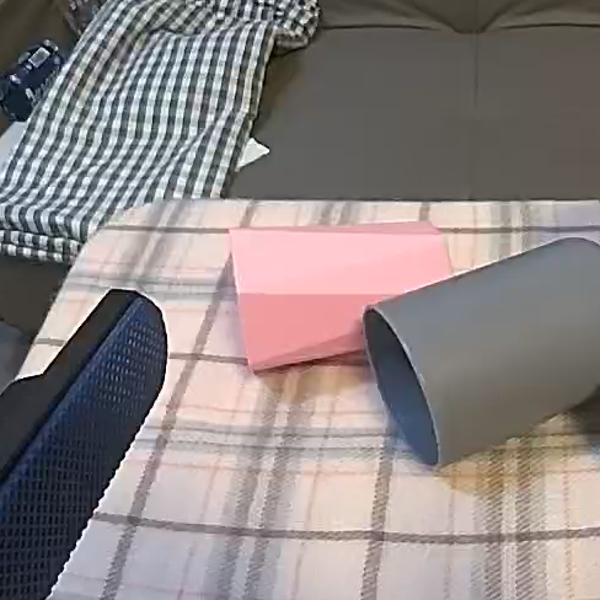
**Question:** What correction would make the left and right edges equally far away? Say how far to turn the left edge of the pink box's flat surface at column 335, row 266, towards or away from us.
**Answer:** Turn it 5 degrees away from us

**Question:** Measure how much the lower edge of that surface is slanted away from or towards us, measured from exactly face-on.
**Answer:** 36 degrees towards us

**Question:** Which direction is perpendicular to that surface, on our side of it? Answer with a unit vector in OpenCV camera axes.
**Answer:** [0.04, -0.55, -0.83]

